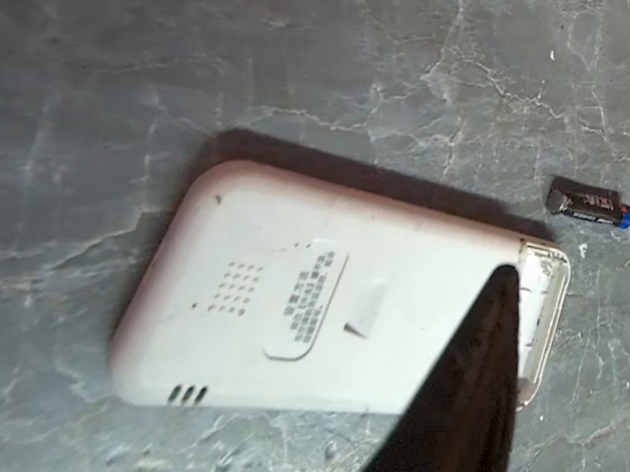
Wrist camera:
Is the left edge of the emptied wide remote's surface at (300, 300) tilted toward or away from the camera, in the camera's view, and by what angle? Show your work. Normal (right, down, forward): (0.25, 0.24, -0.94)
Result: 15 deg toward
